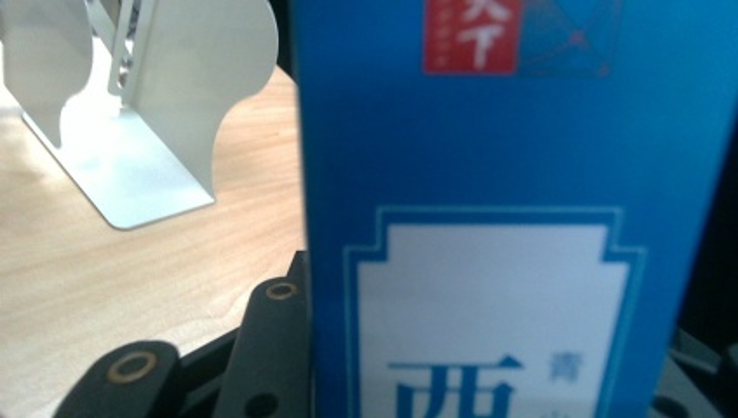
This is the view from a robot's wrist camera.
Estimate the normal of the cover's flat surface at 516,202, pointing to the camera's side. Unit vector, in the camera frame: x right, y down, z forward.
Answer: x=-0.06, y=0.31, z=-0.95
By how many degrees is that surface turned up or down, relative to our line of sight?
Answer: down by 18 degrees
